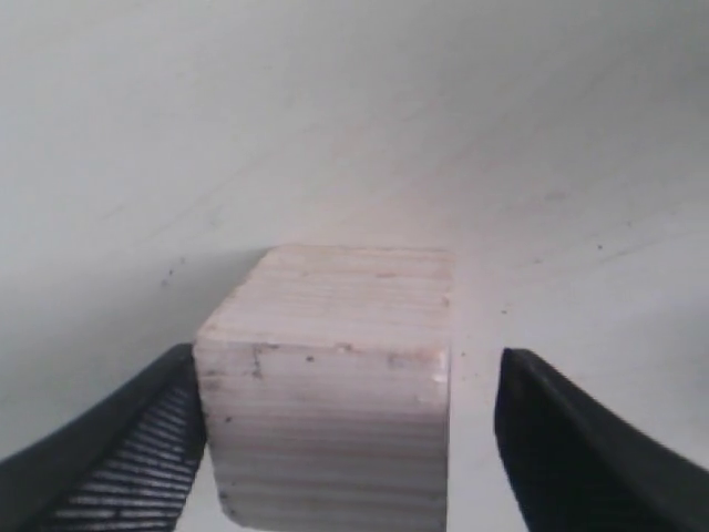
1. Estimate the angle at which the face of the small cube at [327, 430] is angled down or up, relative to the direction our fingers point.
down by 2 degrees
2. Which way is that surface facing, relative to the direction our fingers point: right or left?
left
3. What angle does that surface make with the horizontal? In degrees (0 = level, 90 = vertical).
1 degree
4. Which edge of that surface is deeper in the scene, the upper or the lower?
lower
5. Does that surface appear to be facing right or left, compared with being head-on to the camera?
left
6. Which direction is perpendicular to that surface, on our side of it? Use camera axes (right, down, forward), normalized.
[-0.19, 0.42, -0.89]
